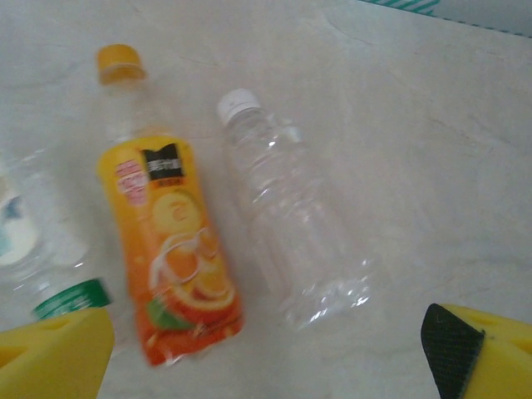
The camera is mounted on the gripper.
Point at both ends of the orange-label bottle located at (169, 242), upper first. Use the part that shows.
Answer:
(138, 138) and (201, 350)
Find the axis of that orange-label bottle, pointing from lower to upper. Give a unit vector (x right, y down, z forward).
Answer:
x=-0.33, y=-0.93, z=0.18
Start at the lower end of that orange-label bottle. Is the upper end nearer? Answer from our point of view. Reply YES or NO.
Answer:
NO
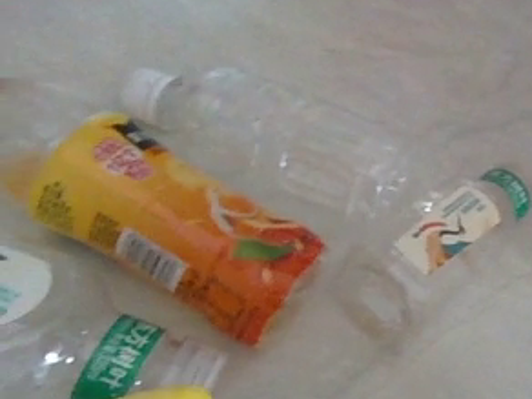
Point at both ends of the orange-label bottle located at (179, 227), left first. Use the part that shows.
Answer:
(53, 151) and (292, 295)
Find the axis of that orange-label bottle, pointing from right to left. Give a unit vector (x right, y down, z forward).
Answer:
x=-0.81, y=-0.54, z=0.20
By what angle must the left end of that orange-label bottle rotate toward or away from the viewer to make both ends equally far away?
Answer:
Turn it 16 degrees toward the viewer.
